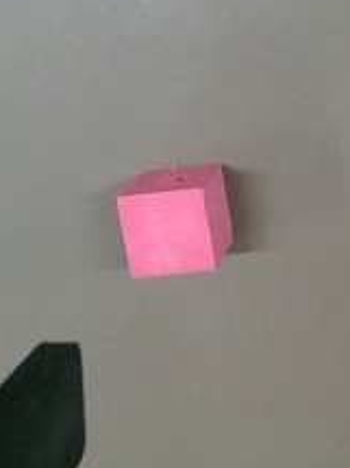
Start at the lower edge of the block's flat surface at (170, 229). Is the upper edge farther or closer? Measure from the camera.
Closer
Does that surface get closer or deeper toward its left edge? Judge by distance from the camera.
Deeper
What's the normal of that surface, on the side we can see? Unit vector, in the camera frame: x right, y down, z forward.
x=-0.27, y=0.32, z=-0.91
